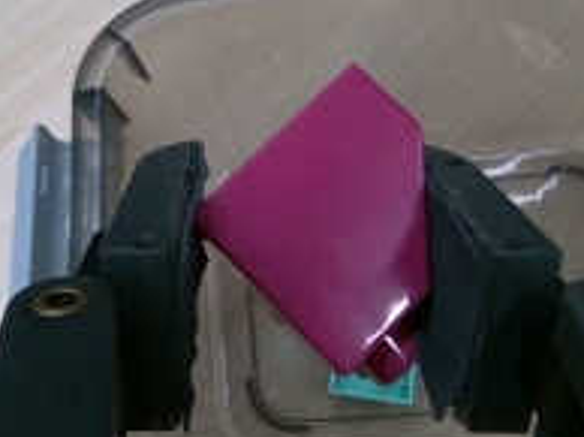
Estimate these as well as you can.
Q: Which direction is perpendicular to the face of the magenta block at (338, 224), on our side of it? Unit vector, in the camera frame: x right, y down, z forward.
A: x=0.00, y=-0.24, z=-0.97
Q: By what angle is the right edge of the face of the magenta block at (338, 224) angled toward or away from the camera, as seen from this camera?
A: away from the camera by 4 degrees
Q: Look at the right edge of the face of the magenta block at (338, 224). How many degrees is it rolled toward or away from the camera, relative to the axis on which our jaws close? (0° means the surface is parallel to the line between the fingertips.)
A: toward the camera by 4 degrees
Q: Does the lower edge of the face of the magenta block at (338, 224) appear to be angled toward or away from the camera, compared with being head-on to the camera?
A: toward the camera
